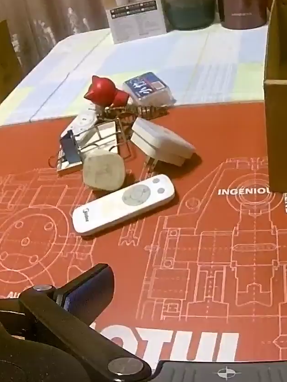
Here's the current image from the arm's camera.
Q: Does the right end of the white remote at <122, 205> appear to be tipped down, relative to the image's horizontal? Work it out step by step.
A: Ends: right <173, 184>; left <73, 226>
Result: No
